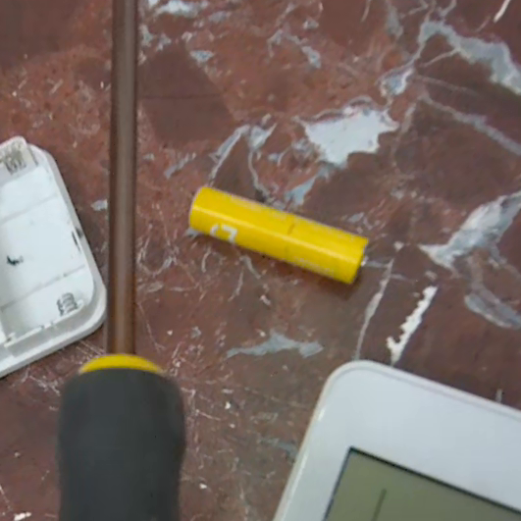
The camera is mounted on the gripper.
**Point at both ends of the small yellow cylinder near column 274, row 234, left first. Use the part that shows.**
column 191, row 207 and column 361, row 262

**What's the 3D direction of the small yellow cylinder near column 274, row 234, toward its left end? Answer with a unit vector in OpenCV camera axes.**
[-0.93, -0.31, 0.18]

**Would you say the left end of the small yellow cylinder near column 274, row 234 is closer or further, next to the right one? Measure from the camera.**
Further

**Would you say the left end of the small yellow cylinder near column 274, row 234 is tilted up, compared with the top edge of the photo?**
Yes

